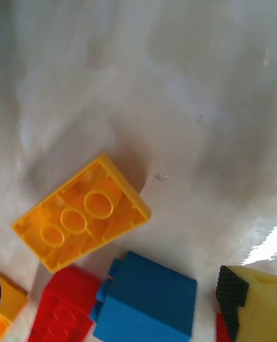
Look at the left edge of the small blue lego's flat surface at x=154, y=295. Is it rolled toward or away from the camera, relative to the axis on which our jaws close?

toward

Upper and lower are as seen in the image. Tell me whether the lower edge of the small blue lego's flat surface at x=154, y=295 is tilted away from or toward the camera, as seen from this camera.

toward

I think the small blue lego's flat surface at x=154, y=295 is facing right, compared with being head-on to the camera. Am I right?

yes

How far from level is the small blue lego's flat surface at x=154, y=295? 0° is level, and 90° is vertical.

87°

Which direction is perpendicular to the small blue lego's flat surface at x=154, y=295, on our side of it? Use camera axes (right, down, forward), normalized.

[0.26, -0.84, -0.48]

